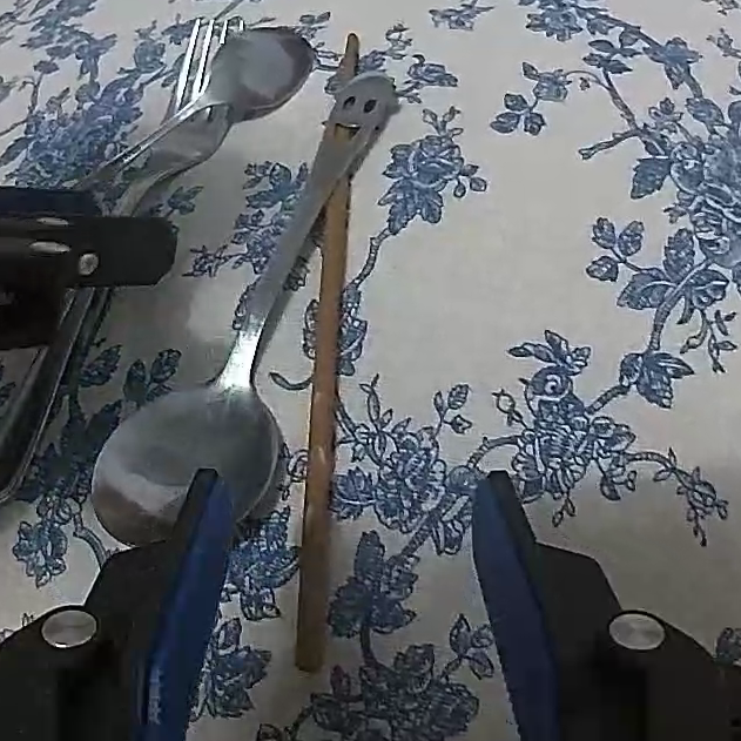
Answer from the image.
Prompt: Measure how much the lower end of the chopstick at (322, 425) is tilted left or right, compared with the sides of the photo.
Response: left by 4°

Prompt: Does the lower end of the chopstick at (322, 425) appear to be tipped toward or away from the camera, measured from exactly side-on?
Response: toward

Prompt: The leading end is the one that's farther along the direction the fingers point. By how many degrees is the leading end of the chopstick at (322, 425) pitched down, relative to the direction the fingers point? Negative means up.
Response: -43

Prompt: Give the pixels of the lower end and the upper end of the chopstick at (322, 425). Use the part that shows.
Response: (306, 672) and (339, 178)

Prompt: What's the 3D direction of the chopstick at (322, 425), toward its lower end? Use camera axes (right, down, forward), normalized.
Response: (-0.03, 0.88, -0.47)

